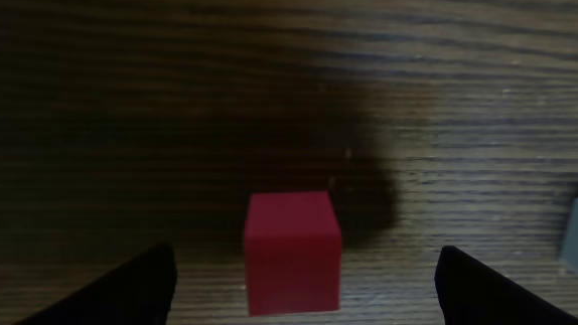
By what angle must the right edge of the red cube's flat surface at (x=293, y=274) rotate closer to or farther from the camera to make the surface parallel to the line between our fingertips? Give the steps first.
Normal (right, down, forward): [0.02, 0.23, -0.97]
Line between the fingertips: [0.99, 0.02, -0.10]
Result: turn it closer to the camera by 7°
